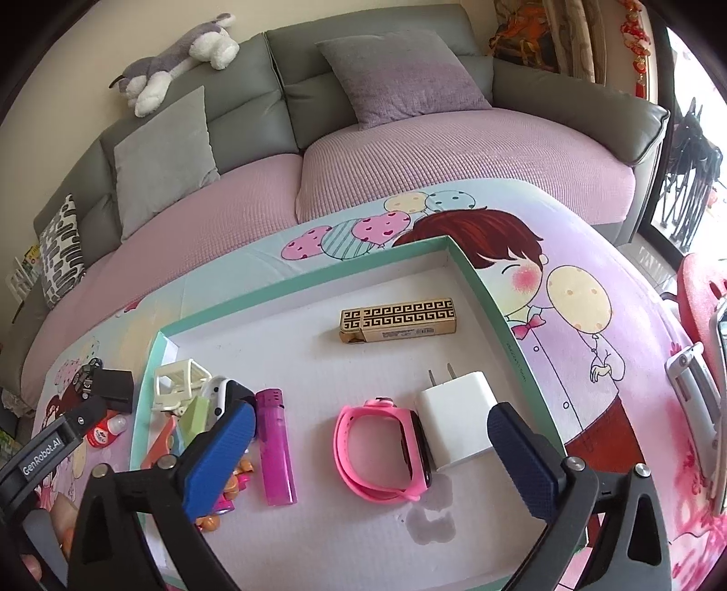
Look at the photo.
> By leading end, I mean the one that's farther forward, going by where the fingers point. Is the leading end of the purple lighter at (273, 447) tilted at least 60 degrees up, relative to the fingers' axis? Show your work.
Ends: upper (269, 388); lower (281, 505)
Axis, lower to upper (right, down, forward): x=-0.21, y=-0.71, z=0.67
Fingers: x=0.02, y=-0.17, z=0.99
Result: No.
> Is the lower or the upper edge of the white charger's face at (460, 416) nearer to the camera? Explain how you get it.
Normal (right, down, forward): x=-0.22, y=-0.66, z=-0.72
Result: Lower.
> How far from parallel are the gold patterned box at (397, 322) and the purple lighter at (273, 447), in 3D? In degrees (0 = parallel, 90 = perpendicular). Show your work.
Ends: right (455, 313); left (339, 331)
Axis, left to right (right, down, forward): x=0.97, y=-0.17, z=-0.18
Other ends: upper (269, 388); lower (281, 505)
Other axis, lower to upper: x=-0.21, y=-0.71, z=0.67
Result: 79 degrees.
